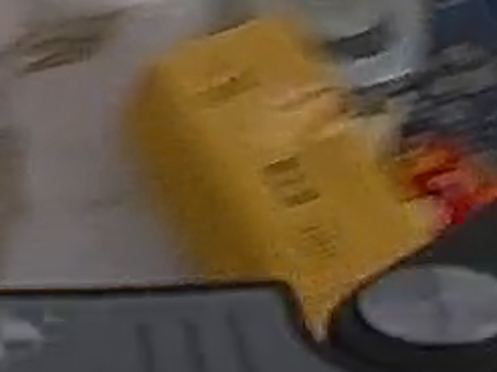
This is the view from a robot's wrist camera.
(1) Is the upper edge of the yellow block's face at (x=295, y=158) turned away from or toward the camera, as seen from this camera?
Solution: Away
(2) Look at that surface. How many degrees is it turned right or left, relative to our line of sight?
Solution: 19 deg right
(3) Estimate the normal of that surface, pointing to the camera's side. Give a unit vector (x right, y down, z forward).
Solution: x=0.26, y=-0.45, z=-0.86
